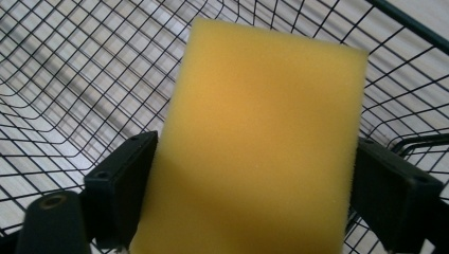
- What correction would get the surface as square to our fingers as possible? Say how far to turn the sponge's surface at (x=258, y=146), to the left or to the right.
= Turn it right by 3°
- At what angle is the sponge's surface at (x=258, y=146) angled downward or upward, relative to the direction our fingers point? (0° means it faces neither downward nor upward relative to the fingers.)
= Up by 23°
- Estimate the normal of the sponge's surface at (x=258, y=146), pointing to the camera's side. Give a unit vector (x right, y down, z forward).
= (-0.04, -0.10, -0.99)
